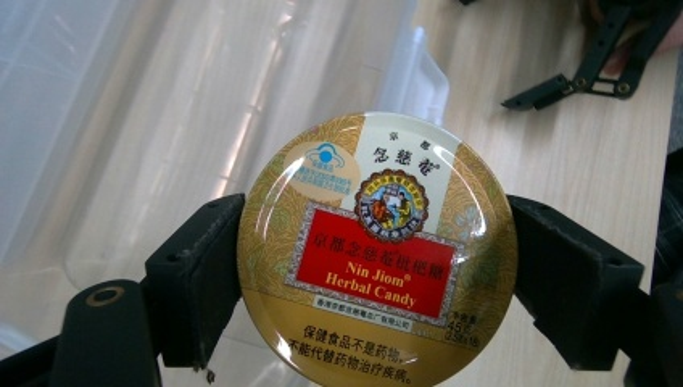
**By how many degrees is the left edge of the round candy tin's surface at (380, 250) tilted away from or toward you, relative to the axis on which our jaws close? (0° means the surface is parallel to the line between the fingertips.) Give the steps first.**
Normal (right, down, forward): [0.02, -0.03, -1.00]
Line between the fingertips: [1.00, 0.00, 0.00]
Result: 1 deg toward me.

